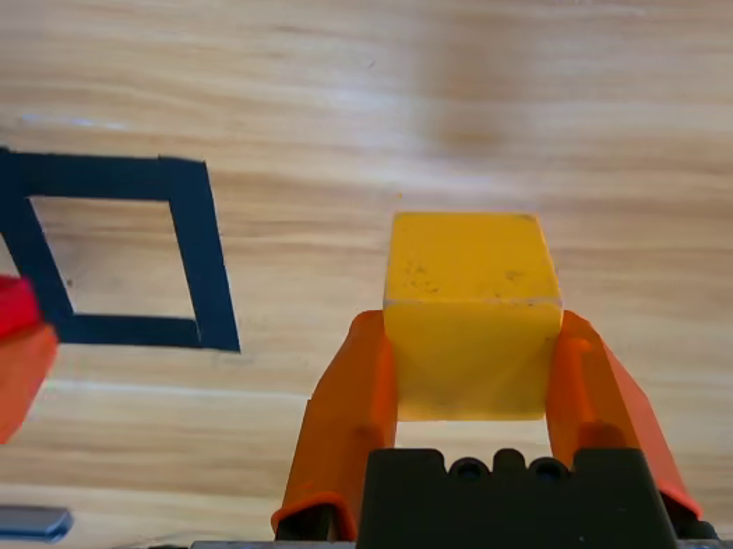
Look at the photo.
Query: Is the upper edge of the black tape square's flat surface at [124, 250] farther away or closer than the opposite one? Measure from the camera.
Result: closer
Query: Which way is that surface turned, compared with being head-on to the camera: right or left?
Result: left
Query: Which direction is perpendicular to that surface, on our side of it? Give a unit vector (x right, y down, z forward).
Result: (-0.15, 0.51, -0.85)
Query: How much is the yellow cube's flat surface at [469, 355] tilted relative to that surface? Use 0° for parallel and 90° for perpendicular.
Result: 3 deg
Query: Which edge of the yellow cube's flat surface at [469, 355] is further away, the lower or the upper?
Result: the lower edge
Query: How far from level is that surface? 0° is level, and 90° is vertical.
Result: 3 deg
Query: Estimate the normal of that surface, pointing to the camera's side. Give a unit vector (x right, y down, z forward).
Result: (-0.10, 0.53, -0.84)
